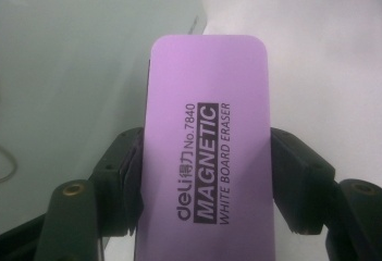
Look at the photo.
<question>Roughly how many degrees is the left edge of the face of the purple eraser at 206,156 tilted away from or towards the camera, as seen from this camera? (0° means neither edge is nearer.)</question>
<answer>Towards the camera by 5°.</answer>
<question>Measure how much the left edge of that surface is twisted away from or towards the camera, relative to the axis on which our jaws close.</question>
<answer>Away from the camera by 1°.</answer>
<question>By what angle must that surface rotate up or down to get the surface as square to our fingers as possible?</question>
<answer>Turn it down by 27°.</answer>
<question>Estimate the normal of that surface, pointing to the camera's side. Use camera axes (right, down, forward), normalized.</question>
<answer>(0.02, -0.17, -0.99)</answer>
